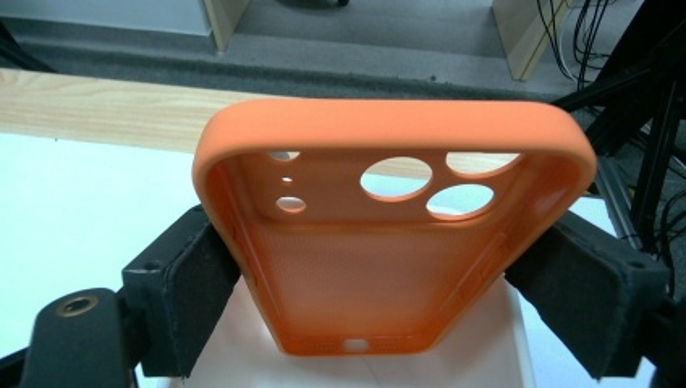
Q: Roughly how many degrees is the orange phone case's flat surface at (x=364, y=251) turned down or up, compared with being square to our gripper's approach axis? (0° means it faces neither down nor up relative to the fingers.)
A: 31 deg down.
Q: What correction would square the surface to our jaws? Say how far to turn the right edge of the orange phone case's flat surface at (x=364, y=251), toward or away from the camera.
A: Turn it 1 deg toward the camera.
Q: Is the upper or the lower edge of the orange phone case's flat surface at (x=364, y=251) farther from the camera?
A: Lower.
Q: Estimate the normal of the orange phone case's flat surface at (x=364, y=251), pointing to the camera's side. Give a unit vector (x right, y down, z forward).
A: (0.01, 0.76, -0.65)
